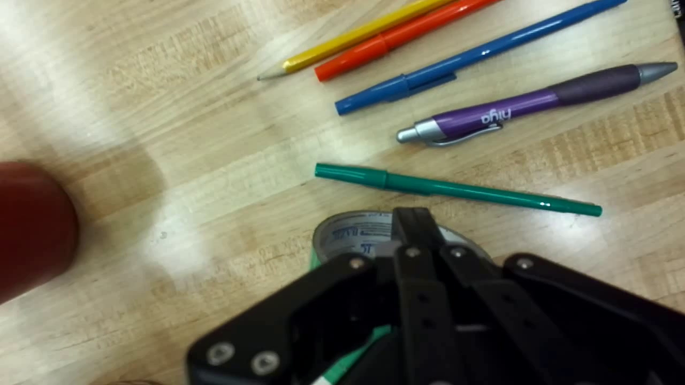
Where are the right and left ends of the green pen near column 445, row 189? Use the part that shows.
column 602, row 211 and column 315, row 169

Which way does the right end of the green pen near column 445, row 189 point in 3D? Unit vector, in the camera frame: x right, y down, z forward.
(0.99, 0.15, -0.07)

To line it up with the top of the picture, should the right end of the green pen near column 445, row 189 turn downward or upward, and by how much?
Turn it 8° upward.

